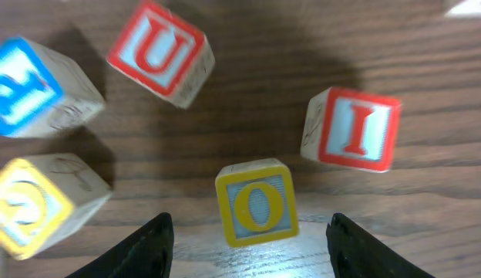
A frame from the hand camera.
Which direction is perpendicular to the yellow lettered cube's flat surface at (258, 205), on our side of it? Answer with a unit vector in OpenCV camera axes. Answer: [-0.02, 0.02, -1.00]
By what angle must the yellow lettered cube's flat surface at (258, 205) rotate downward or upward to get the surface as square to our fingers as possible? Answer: turn it downward by 25°
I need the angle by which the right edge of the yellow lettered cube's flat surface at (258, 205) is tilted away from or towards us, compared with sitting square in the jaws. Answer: away from us by 1°
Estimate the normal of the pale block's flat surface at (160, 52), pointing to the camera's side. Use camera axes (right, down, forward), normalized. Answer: [0.00, 0.00, -1.00]
